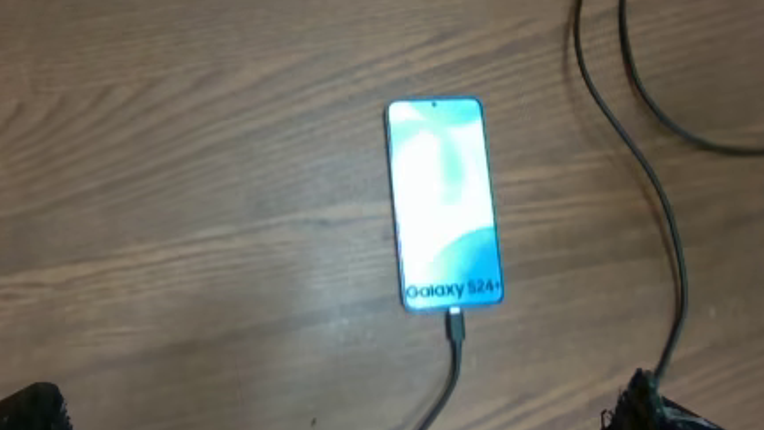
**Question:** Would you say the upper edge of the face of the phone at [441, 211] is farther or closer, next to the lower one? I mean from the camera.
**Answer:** Farther

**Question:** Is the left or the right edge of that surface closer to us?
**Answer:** Left

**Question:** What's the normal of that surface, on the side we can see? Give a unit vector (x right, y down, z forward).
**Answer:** x=0.14, y=-0.15, z=-0.98

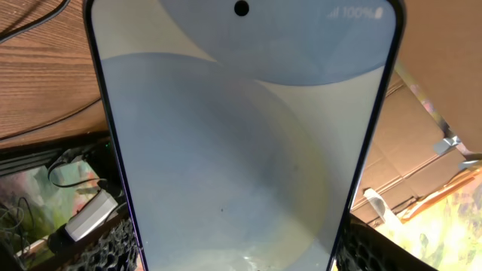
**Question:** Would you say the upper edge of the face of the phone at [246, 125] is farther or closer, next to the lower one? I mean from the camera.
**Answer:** Closer

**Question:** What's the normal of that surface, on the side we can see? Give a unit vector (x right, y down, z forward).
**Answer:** x=-0.04, y=0.42, z=-0.91

